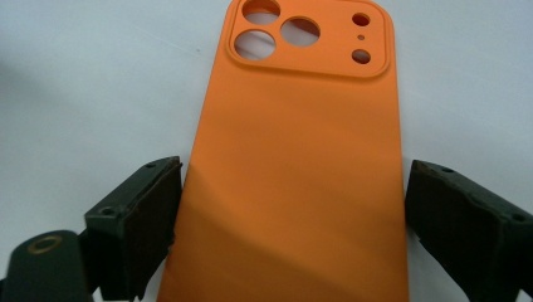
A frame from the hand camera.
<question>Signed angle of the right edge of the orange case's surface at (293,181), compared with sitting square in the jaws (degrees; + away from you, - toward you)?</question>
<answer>-1</answer>
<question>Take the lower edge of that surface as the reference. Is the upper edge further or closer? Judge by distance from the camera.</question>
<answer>Further</answer>
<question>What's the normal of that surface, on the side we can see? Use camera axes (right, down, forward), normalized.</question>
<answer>[-0.02, -0.35, -0.94]</answer>
